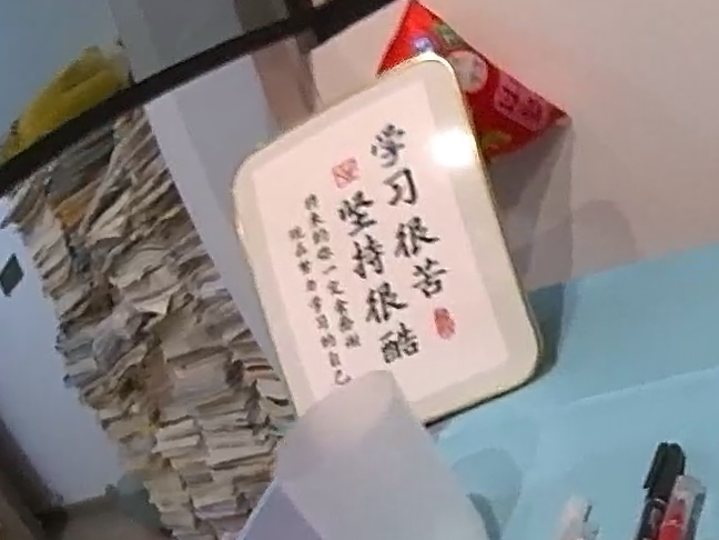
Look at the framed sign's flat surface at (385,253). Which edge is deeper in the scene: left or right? the left edge
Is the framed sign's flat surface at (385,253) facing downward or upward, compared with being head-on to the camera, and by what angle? 4° upward
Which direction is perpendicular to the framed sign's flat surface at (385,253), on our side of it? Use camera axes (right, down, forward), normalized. x=-0.44, y=-0.05, z=-0.90
